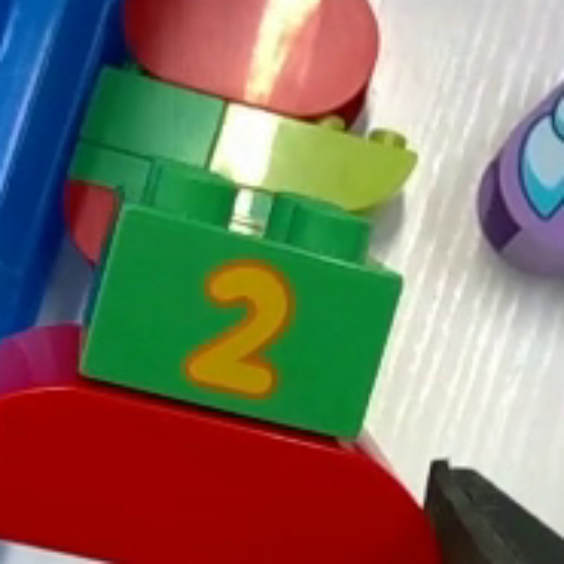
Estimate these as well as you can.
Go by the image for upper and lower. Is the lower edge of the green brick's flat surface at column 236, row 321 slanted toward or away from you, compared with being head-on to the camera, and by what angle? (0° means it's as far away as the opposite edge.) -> Away by 10°.
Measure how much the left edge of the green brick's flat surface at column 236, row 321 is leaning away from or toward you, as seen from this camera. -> Toward by 6°.
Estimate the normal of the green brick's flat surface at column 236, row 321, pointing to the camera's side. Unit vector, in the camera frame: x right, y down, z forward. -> (0.14, 0.13, -0.98)
